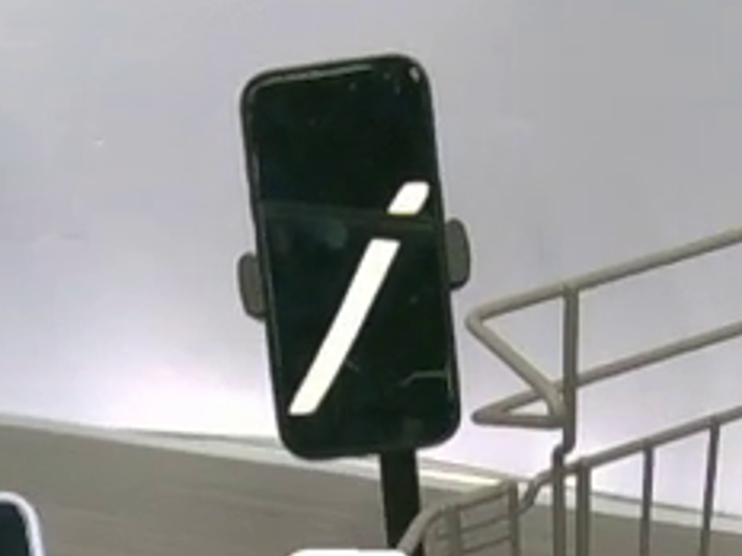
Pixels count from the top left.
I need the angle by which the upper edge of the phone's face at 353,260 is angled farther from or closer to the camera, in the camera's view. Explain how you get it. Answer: Normal (right, down, forward): (0.00, -0.05, -1.00)
Result: 3° farther from the camera.
